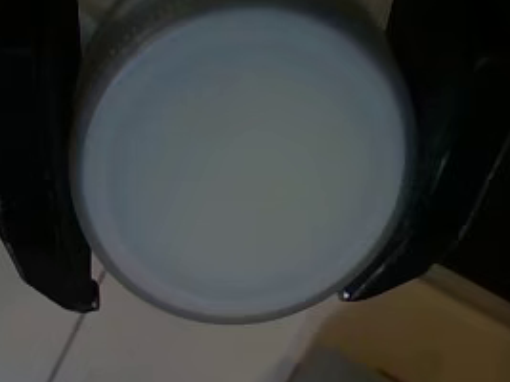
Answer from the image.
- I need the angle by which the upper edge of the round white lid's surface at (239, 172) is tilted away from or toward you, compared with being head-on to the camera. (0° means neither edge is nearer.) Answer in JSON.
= {"direction": "toward", "degrees": 25}
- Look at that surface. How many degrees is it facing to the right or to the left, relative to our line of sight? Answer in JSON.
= {"direction": "right", "degrees": 7}
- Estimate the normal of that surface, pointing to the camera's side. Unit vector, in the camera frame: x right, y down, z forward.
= x=0.12, y=0.44, z=-0.89
